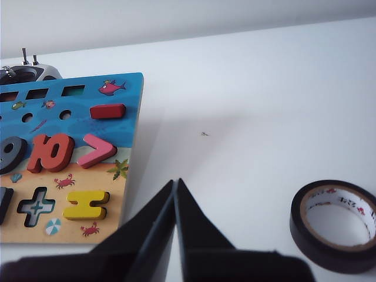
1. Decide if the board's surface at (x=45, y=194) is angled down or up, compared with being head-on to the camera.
up
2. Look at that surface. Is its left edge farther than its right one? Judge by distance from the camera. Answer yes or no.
yes
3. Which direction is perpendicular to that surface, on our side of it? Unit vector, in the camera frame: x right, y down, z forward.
[-0.14, -0.47, -0.87]
